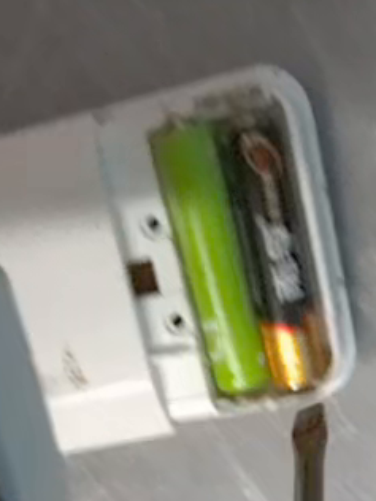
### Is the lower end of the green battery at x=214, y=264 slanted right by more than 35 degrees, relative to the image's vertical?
no

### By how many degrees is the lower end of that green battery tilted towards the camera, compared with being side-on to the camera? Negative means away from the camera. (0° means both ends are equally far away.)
-5

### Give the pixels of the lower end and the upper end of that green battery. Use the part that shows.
x=245, y=397 and x=180, y=122

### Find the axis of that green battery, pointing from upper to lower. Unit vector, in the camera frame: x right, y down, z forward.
(0.25, 0.97, 0.07)

